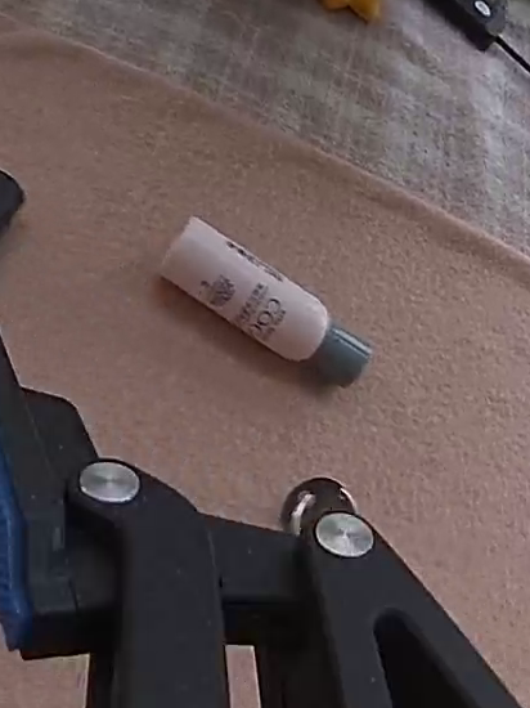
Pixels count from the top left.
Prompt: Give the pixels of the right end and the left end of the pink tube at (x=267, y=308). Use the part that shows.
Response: (x=360, y=374) and (x=172, y=242)

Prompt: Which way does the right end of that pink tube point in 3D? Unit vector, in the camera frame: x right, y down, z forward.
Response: x=0.80, y=0.55, z=0.23

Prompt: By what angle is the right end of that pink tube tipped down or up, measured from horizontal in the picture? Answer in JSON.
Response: {"direction": "down", "degrees": 35}

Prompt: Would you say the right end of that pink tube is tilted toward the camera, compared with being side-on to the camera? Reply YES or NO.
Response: NO

